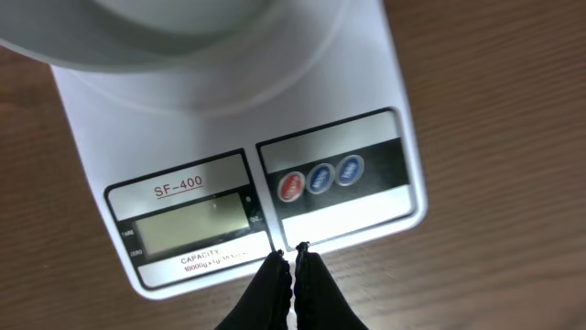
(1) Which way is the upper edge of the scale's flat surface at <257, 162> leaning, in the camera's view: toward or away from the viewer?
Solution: Toward
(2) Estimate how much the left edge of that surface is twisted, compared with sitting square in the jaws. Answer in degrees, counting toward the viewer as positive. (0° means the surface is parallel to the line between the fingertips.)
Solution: 4
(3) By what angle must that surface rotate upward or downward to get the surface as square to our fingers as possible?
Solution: Turn it 17° down
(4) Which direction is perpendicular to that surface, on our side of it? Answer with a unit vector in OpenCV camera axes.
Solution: (0.07, 0.15, -0.99)
